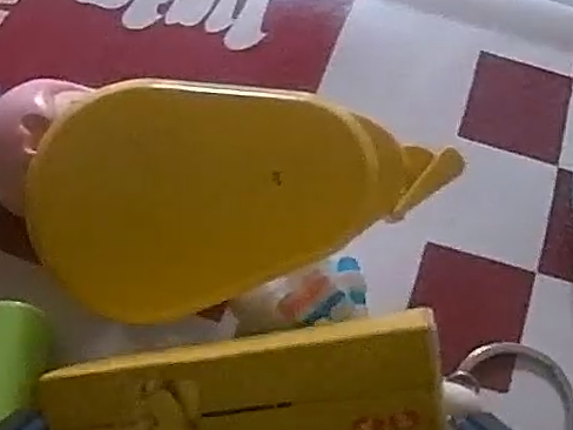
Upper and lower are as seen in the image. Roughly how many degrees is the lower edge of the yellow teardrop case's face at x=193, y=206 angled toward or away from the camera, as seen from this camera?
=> toward the camera by 1 degree
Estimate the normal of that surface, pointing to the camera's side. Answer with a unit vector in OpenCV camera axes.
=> (0.05, 0.00, -1.00)
